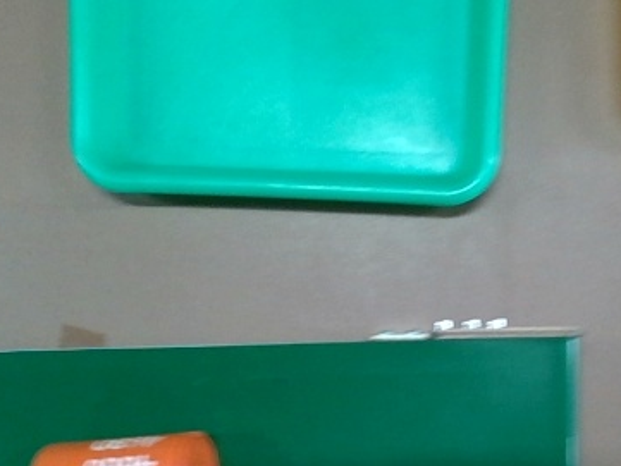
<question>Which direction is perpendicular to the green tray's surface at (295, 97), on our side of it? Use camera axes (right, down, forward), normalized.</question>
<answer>(-0.18, -0.17, -0.97)</answer>
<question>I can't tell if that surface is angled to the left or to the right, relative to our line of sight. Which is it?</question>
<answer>left</answer>
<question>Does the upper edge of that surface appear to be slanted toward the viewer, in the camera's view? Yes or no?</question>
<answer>no</answer>
